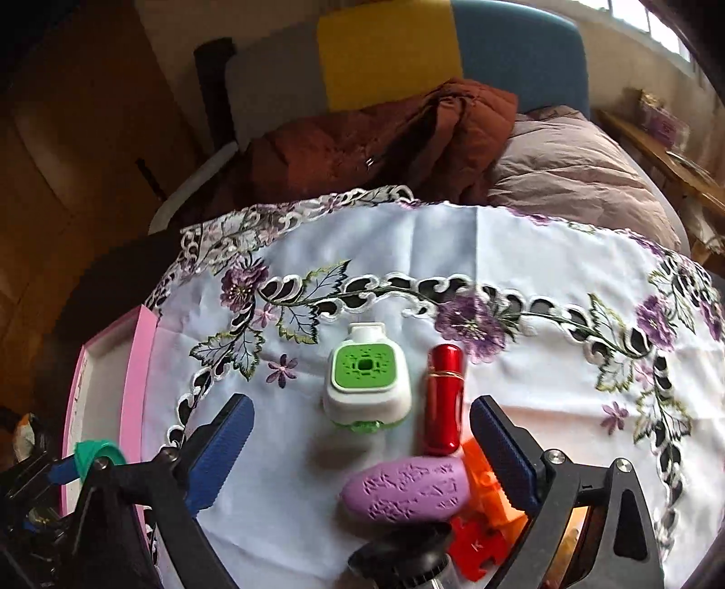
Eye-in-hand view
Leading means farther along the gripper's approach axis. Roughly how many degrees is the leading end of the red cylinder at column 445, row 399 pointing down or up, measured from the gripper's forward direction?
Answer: up by 48 deg
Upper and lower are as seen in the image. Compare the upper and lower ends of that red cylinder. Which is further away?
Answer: the upper end
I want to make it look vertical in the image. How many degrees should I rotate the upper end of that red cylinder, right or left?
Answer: turn it left by 3 deg
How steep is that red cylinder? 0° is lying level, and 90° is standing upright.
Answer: 4 deg
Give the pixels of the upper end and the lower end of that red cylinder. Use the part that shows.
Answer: column 446, row 344 and column 441, row 455
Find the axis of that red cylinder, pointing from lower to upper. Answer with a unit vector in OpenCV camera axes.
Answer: (0.13, -0.84, 0.53)
